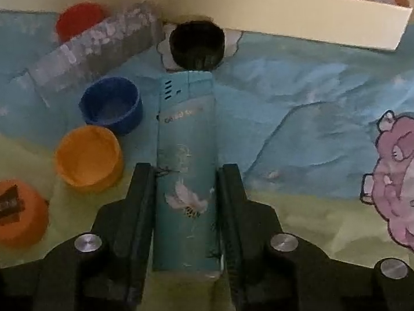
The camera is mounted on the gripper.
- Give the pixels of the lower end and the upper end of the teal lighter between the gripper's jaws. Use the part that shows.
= (187, 274) and (187, 70)
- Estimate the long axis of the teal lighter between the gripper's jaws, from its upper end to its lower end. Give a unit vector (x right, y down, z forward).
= (0.03, 0.85, -0.53)
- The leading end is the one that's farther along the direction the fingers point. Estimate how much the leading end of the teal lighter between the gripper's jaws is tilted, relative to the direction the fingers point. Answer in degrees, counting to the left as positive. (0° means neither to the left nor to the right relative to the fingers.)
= 0
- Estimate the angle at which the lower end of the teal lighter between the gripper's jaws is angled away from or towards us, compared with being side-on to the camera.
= 32 degrees towards us
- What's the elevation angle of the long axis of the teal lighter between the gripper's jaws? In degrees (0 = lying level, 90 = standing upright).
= 3 degrees
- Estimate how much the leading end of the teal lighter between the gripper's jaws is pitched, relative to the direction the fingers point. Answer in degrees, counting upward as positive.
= 32
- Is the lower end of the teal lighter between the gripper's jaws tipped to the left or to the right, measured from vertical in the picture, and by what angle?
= 0 degrees
